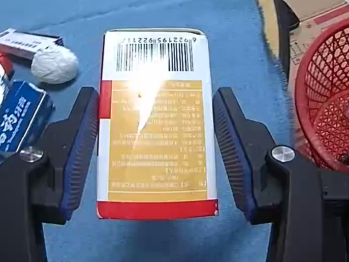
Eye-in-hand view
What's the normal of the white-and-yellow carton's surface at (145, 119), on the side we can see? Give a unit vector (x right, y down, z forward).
x=0.07, y=-0.26, z=-0.96
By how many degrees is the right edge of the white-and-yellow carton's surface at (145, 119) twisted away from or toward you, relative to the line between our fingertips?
0 degrees
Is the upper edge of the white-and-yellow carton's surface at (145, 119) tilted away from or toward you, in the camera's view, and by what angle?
away by 17 degrees
